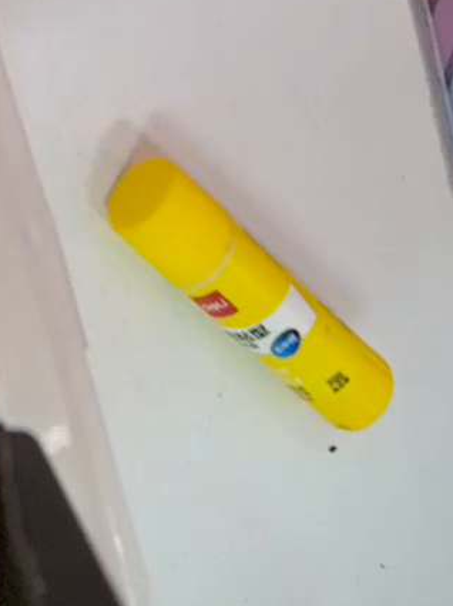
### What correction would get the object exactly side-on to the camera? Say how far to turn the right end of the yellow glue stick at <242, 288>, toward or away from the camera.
turn it 38 degrees toward the camera

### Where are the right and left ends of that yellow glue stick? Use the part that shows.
<382, 417> and <121, 177>

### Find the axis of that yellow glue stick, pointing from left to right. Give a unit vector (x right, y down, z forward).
x=0.62, y=0.52, z=0.59

